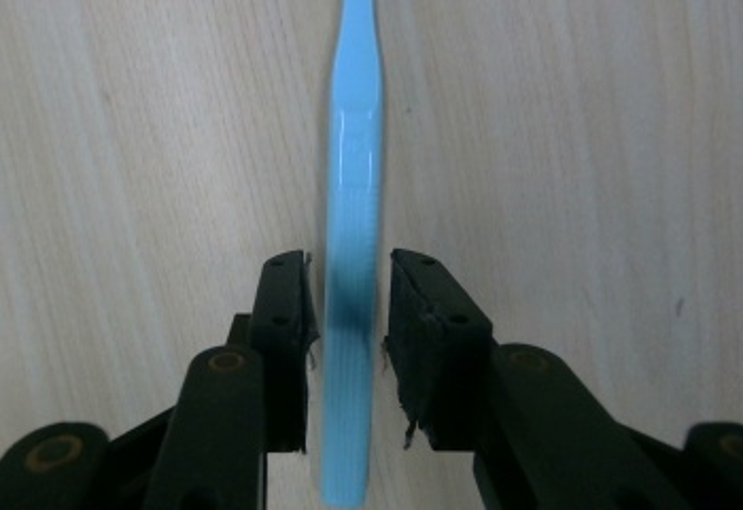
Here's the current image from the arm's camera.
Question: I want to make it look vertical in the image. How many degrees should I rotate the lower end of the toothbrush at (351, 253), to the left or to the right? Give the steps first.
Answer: Ends: lower (346, 505); upper (356, 0)
Result: turn it right by 1°

